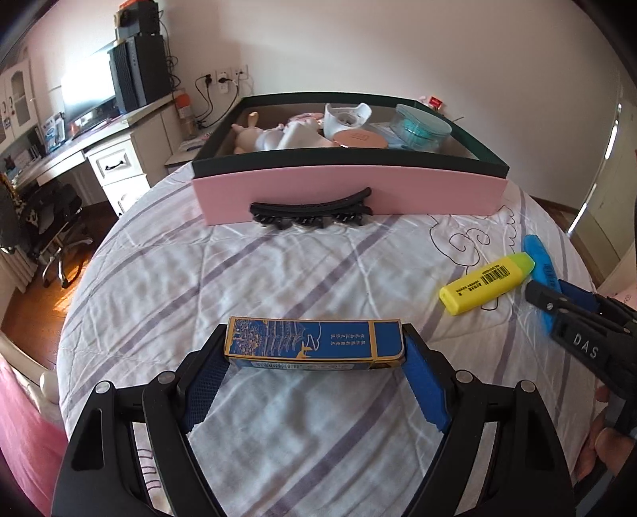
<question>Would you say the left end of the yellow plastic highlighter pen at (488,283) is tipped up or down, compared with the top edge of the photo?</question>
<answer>down</answer>
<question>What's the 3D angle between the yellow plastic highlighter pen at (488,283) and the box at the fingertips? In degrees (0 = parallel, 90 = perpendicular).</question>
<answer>17°</answer>
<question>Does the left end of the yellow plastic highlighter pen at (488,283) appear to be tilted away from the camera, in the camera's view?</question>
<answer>no</answer>
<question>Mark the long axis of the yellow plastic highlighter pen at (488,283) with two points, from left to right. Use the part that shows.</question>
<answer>(442,305) and (532,258)</answer>
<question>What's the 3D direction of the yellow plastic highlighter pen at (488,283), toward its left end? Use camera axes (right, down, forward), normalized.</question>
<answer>[-0.96, 0.27, -0.13]</answer>
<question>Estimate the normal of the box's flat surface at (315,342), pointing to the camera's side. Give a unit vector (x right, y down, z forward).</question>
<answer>[0.05, -0.63, -0.77]</answer>
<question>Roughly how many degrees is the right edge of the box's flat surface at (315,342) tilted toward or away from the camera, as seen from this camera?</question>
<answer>3° away</answer>
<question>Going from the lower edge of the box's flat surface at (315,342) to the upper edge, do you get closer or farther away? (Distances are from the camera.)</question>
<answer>farther away</answer>
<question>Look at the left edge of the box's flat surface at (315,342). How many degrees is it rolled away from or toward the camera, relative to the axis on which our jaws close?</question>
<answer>1° toward</answer>
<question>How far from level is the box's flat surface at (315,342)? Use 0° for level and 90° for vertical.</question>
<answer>3°</answer>
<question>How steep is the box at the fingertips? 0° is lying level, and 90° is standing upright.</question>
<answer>2°</answer>
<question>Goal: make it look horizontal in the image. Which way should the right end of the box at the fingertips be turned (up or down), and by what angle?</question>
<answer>turn it 1° up</answer>
